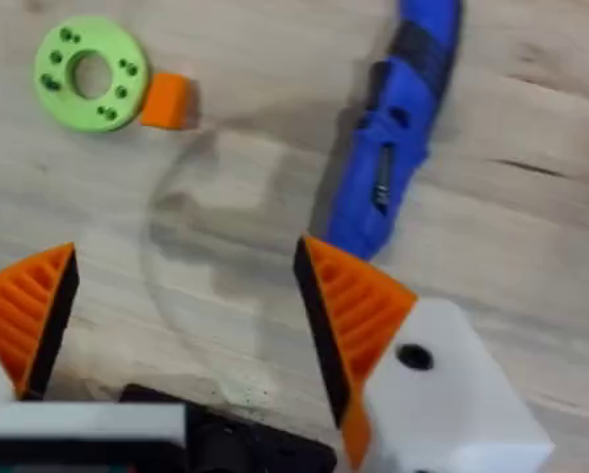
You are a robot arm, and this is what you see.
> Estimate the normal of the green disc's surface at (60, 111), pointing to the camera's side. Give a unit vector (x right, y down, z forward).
(0.13, 0.19, -0.97)
